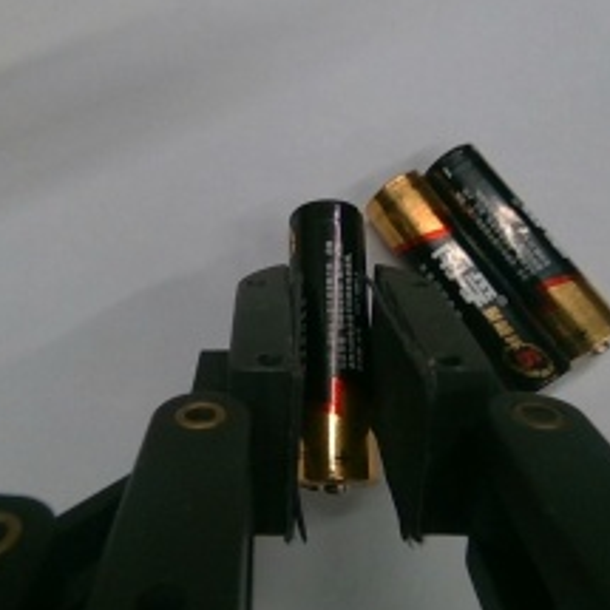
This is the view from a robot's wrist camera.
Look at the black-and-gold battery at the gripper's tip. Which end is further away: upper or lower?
Upper
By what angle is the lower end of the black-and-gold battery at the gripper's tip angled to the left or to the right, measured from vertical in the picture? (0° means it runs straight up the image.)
3 deg right
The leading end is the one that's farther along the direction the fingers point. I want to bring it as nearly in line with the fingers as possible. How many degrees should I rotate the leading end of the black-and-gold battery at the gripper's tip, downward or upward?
Turn it 55 deg down
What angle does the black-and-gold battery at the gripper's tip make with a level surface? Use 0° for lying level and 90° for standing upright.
6 deg
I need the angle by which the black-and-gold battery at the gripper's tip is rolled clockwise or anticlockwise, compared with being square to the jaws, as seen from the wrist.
1 deg anticlockwise
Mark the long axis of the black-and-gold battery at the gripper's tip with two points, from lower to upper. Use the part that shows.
(x=339, y=492) and (x=325, y=202)
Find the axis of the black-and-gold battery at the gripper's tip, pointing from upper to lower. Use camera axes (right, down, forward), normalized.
x=0.03, y=0.96, z=-0.27
